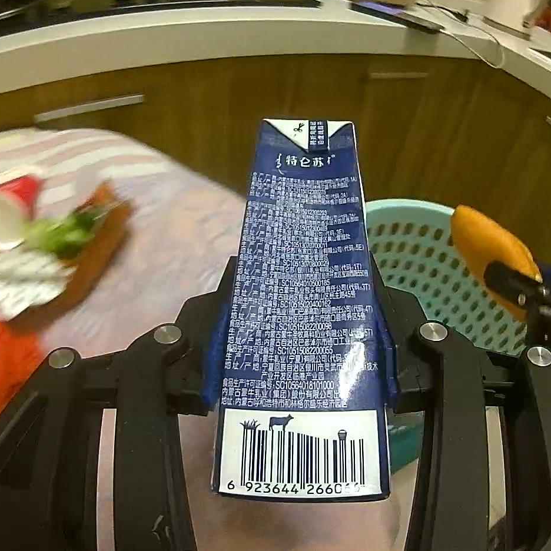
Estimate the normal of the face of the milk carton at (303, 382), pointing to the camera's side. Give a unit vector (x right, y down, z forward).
[-0.05, -0.58, -0.82]
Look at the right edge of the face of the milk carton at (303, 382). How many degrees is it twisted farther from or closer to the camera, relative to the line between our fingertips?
1 degree closer.
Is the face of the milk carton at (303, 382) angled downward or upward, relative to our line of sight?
Up.
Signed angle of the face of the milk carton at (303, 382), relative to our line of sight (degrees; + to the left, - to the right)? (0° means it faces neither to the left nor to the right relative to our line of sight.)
0
